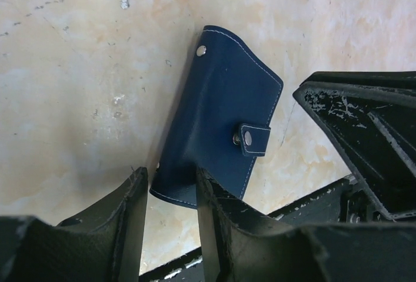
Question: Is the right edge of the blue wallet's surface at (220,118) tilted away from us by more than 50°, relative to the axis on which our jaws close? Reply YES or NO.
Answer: NO

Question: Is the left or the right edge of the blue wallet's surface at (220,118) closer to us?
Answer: The left edge.

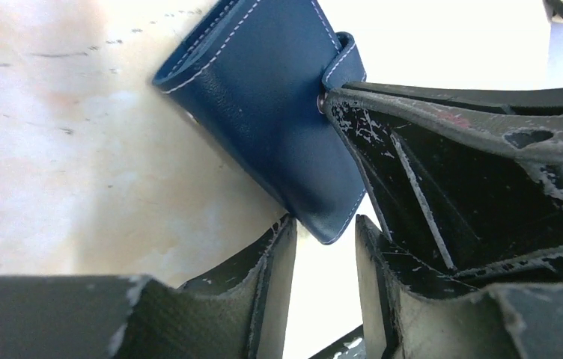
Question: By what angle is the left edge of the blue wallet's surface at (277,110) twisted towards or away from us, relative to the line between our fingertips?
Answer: Towards us by 49°.

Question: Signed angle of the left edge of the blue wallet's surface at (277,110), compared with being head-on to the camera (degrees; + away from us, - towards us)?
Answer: -41

